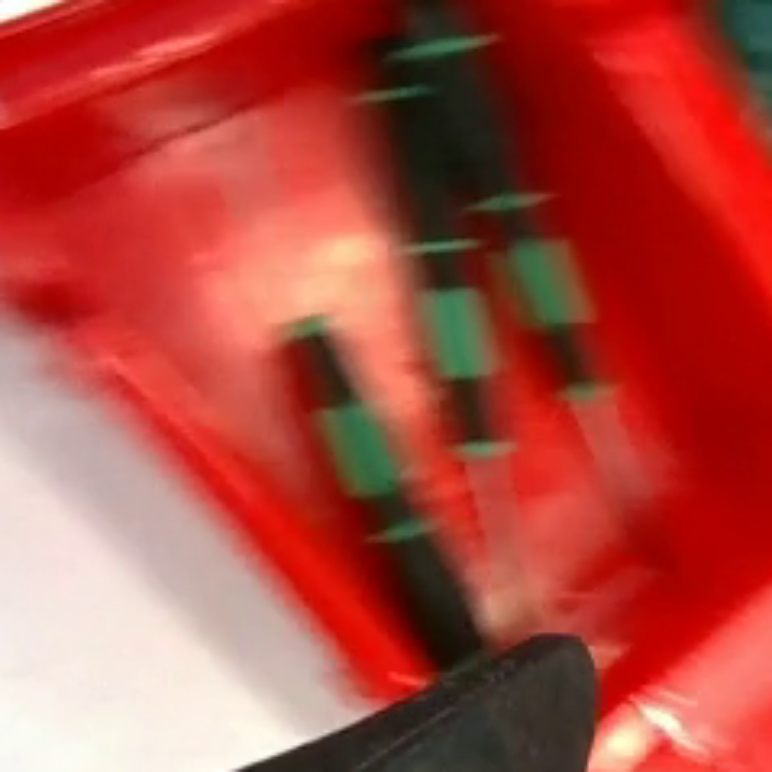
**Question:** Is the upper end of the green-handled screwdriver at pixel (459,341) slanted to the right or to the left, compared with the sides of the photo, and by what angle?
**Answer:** left by 13°

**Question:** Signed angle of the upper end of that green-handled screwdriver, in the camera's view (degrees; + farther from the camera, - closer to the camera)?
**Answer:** 1

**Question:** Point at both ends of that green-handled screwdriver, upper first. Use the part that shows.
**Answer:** (390,40) and (523,618)

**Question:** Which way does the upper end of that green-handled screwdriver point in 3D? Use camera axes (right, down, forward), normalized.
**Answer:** (-0.20, -0.98, -0.01)

